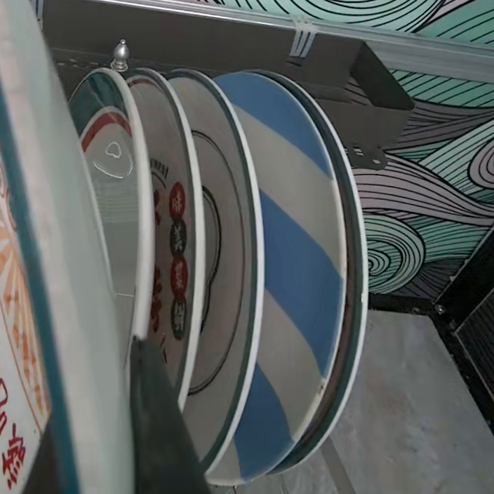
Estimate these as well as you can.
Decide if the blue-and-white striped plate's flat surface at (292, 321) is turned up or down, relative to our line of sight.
up
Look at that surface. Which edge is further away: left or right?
the left edge
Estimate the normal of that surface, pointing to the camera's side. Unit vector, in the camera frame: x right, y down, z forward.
x=-0.80, y=-0.16, z=-0.58
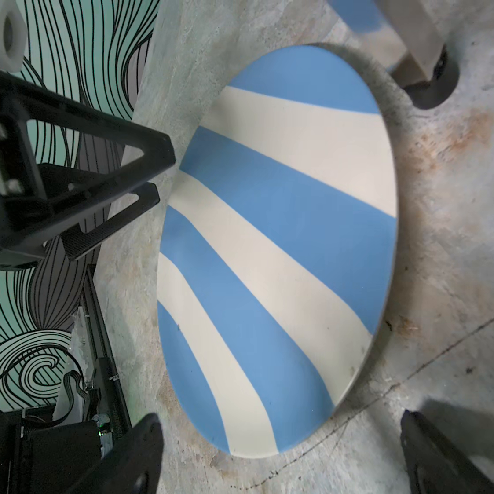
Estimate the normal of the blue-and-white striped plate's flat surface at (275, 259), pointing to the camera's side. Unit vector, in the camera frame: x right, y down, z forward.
x=-0.79, y=-0.15, z=-0.60
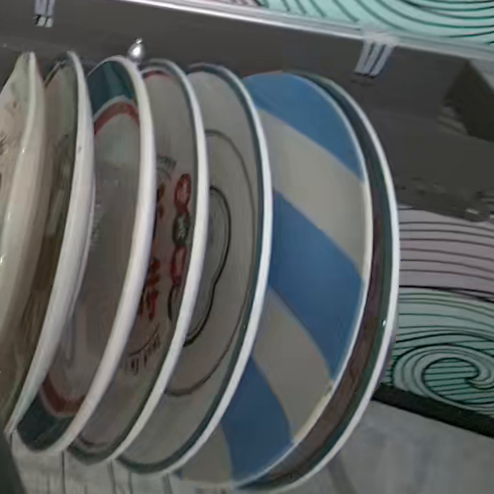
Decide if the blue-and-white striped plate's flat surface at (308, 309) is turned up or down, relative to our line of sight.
up
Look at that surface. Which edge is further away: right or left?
the left edge
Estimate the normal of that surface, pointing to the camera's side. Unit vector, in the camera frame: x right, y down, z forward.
x=-0.77, y=-0.29, z=-0.57
